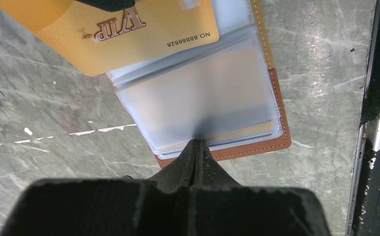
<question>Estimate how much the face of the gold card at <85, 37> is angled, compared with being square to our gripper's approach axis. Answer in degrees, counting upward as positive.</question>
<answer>-7</answer>
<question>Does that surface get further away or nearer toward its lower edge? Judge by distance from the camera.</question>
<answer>Further away</answer>
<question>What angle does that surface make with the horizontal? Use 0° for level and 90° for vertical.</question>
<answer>33 degrees</answer>
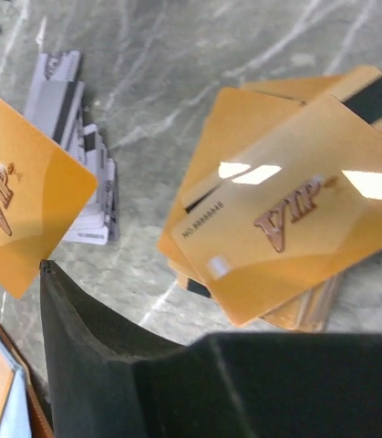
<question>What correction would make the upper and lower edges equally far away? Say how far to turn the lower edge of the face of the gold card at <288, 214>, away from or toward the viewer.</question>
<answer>0 degrees</answer>
